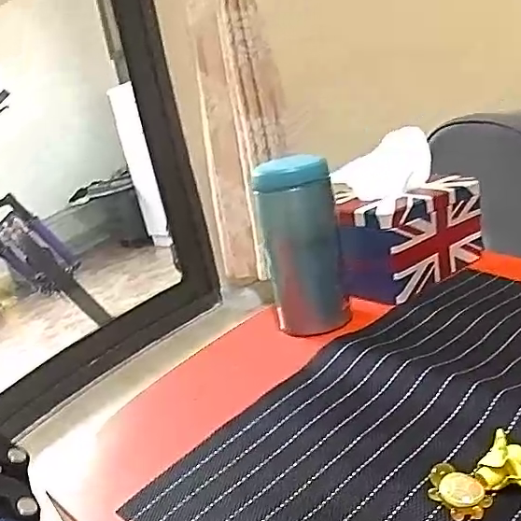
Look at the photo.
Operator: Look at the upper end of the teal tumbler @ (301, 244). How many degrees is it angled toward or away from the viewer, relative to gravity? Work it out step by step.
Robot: Ends: upper (283, 157); lower (318, 333)
Axis, lower to upper (right, down, forward): x=-0.23, y=-0.92, z=-0.31
Up: x=-0.22, y=-0.92, z=-0.32
Result: Away from the viewer by 1°.
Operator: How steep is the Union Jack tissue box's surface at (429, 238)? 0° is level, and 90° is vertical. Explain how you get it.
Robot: Normal (right, down, forward): x=0.65, y=0.10, z=-0.75
Up: x=-0.22, y=-0.92, z=-0.32
Result: 90°.
